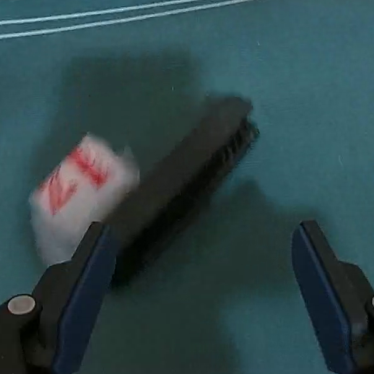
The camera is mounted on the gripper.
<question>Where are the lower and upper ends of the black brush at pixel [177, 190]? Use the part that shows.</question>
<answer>[103, 276] and [251, 103]</answer>
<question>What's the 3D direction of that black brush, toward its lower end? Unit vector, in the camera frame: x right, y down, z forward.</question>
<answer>x=-0.63, y=0.75, z=-0.20</answer>
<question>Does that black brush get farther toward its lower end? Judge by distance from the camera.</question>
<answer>Nope.</answer>
